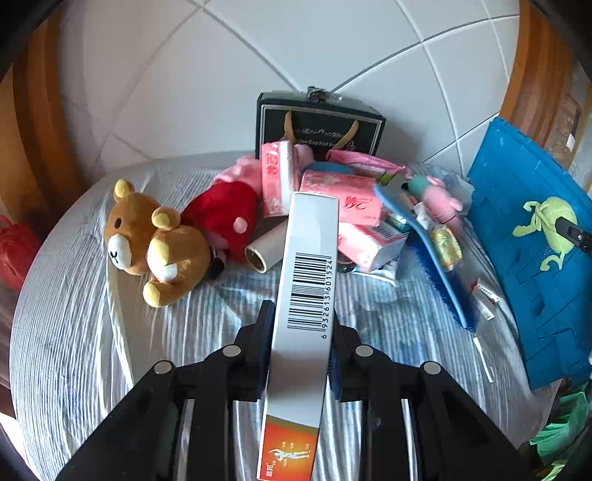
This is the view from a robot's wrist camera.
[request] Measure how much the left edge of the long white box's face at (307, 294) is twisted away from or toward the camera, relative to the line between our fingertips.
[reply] 2 degrees toward
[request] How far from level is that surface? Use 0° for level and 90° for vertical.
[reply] 25 degrees
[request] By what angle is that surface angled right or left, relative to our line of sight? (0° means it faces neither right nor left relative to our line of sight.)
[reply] 5 degrees right
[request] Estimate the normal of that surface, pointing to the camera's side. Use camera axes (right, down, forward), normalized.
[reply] [0.04, -0.31, -0.95]
